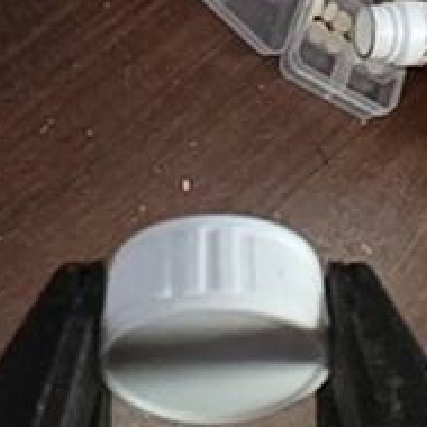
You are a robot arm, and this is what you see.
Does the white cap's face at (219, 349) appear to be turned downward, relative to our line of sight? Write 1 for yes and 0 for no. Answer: 1
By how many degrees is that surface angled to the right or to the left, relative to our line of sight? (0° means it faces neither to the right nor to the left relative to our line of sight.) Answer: 3 degrees to the right
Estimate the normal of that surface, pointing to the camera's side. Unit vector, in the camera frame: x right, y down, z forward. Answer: x=0.02, y=0.72, z=-0.70
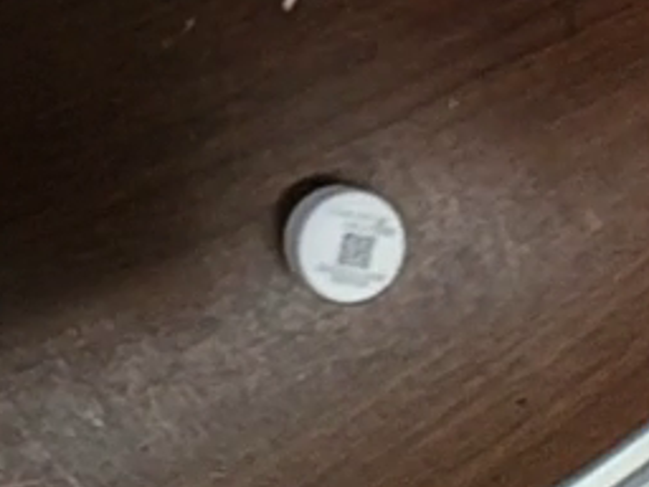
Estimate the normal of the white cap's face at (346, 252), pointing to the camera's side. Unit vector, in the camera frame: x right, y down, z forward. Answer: x=0.28, y=0.15, z=-0.95
